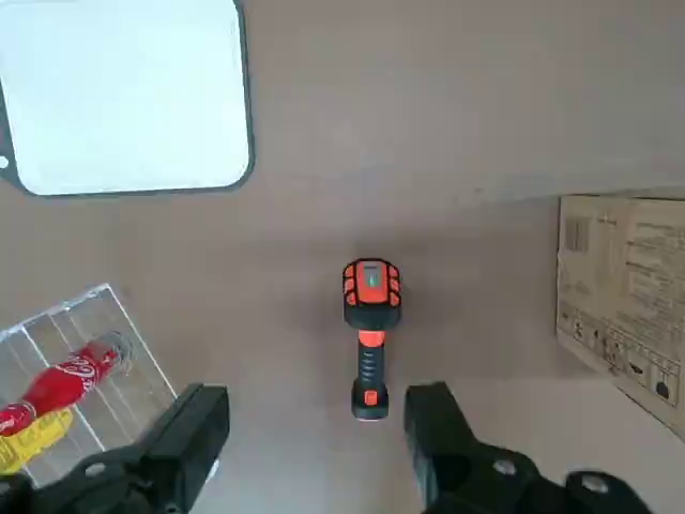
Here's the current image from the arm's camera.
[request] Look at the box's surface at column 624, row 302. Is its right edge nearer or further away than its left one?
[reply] Nearer
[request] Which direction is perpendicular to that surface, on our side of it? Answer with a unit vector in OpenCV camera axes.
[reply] (-1.00, 0.06, 0.03)
